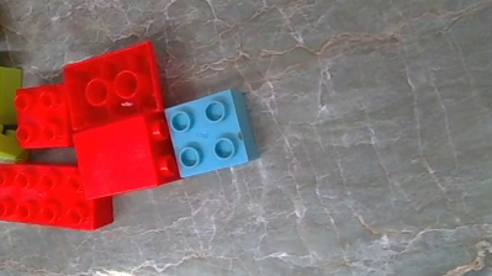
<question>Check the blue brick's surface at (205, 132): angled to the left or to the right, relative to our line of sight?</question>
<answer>To the left</answer>
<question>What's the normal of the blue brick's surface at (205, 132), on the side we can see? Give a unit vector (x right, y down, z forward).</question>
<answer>[-0.24, 0.02, -0.97]</answer>
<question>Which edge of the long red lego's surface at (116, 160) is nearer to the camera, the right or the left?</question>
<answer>The right edge</answer>
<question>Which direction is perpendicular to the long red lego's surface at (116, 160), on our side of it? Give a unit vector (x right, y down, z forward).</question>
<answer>[-0.25, 0.03, -0.97]</answer>
